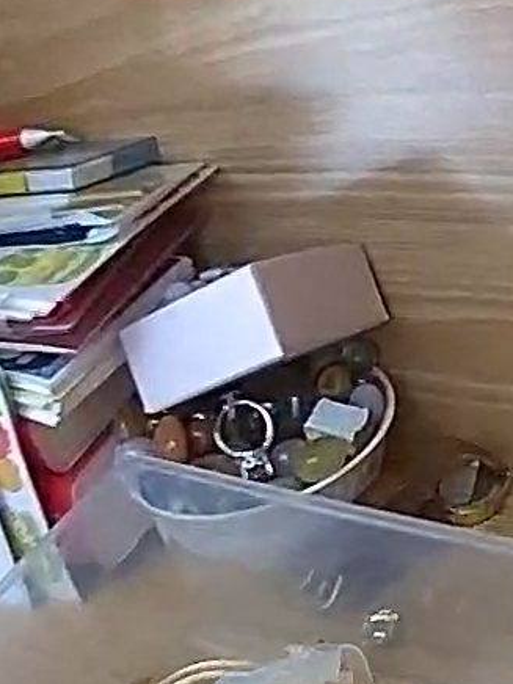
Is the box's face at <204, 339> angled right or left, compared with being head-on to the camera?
left
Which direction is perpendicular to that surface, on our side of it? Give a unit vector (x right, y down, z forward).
x=-0.59, y=0.24, z=-0.77
